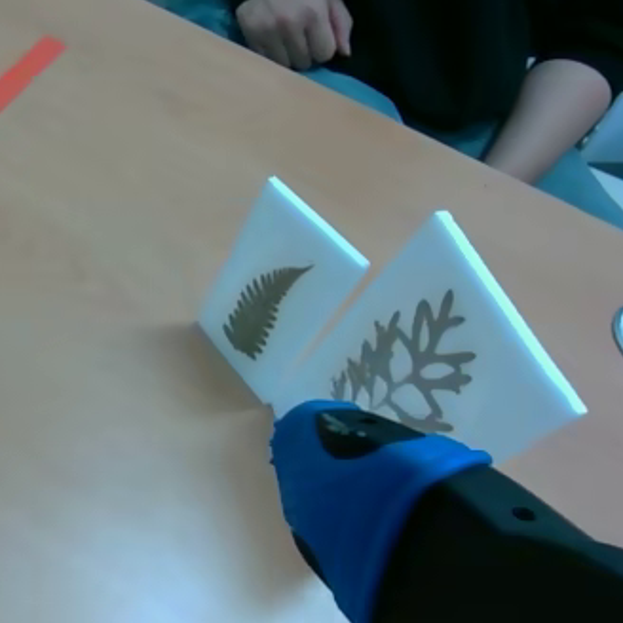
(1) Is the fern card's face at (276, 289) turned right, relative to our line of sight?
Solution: No
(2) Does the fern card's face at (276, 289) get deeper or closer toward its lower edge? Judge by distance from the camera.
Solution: Deeper
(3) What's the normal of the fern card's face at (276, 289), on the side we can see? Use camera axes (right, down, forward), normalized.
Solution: x=-0.62, y=0.33, z=-0.71
